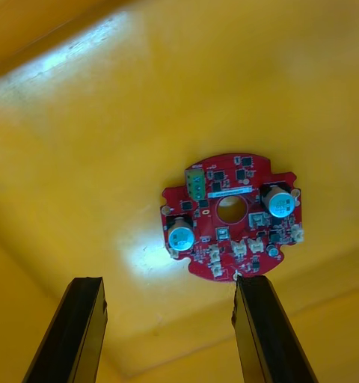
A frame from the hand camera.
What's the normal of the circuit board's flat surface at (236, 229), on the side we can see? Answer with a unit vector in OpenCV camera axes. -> x=0.03, y=0.37, z=-0.93
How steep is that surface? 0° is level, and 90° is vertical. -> 8°
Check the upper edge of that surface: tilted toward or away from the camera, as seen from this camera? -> toward the camera
